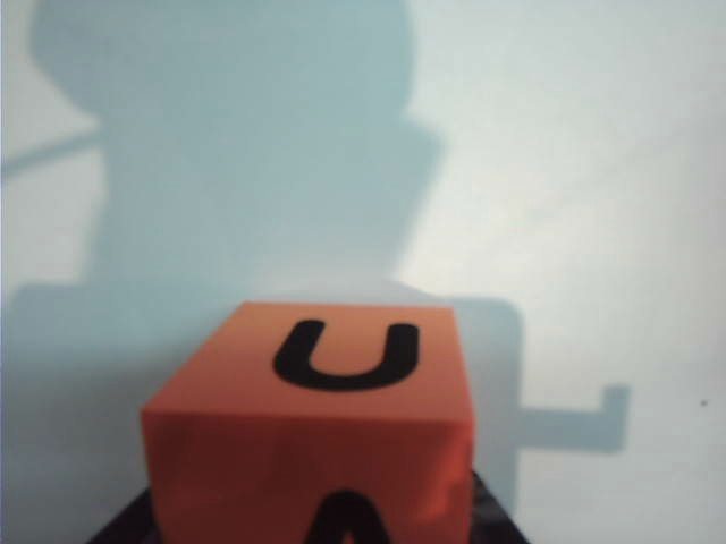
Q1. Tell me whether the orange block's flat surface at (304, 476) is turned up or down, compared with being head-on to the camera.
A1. Down.

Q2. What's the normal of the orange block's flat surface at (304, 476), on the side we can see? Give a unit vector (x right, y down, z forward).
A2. [-0.05, 0.20, -0.98]

